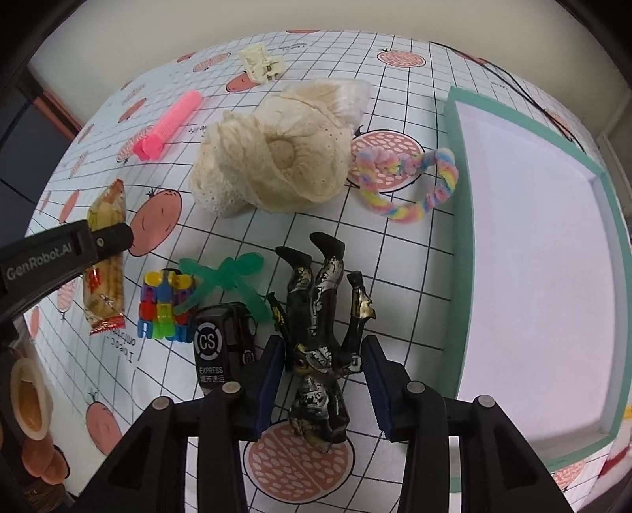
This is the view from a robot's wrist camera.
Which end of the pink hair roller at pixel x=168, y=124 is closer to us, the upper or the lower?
Lower
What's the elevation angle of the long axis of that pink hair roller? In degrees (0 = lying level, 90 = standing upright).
1 degree
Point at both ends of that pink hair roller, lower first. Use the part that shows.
x=140, y=160 and x=199, y=92
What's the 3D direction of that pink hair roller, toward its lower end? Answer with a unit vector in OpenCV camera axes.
(-0.34, 0.89, -0.30)
